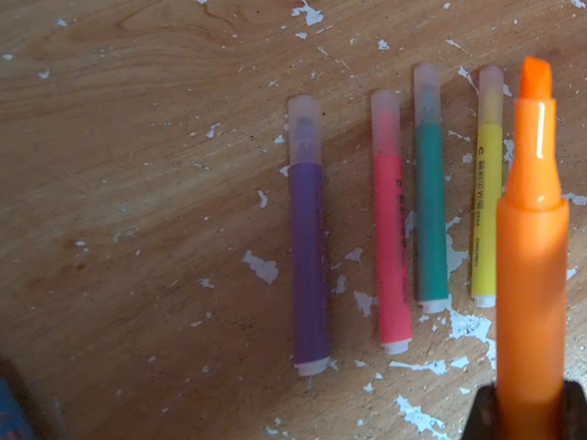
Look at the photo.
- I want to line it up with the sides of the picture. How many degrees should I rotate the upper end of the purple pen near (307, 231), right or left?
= Turn it 2 deg right.
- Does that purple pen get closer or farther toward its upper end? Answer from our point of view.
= Farther.
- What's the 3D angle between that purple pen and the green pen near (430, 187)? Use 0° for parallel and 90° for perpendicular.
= 4 deg.
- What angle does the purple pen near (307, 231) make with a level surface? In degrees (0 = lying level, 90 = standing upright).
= 0 deg.
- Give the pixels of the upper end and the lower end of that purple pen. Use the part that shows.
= (302, 96) and (312, 374)
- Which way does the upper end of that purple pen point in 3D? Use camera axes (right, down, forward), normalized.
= [-0.05, -0.98, 0.18]
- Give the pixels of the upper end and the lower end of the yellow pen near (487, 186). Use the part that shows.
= (492, 66) and (481, 307)
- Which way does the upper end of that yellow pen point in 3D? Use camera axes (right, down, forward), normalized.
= [0.13, -0.98, 0.14]
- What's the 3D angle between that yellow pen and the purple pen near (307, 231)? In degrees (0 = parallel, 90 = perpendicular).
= 11 deg.
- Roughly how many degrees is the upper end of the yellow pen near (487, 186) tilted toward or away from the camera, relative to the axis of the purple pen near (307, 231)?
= 2 deg away from the camera.
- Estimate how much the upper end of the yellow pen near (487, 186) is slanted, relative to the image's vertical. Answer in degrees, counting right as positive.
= 3
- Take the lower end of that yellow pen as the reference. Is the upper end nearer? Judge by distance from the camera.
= Nope.
